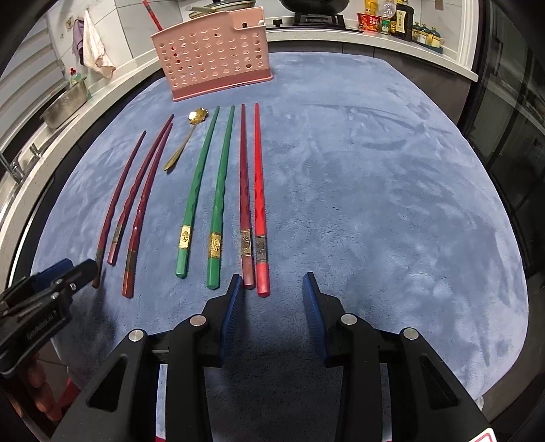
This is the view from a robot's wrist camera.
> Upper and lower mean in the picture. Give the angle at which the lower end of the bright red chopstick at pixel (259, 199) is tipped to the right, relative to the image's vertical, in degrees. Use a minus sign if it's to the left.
2
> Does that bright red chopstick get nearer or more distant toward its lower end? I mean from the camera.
nearer
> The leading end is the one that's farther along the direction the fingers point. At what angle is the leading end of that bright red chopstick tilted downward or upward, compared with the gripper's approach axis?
up by 44 degrees
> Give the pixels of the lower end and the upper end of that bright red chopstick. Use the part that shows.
(264, 296) and (256, 103)
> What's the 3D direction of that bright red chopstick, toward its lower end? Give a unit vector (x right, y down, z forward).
x=0.07, y=0.84, z=-0.55
